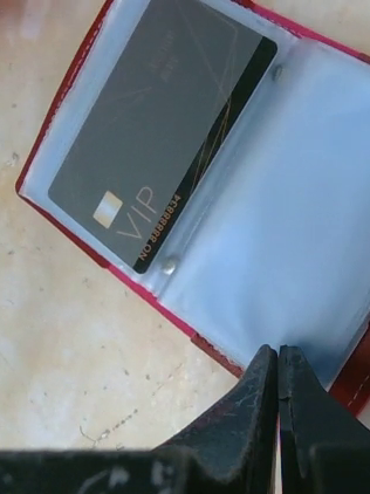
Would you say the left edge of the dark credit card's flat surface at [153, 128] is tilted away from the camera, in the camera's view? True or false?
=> true
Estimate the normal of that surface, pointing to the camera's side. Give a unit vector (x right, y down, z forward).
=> x=-0.54, y=-0.12, z=-0.83
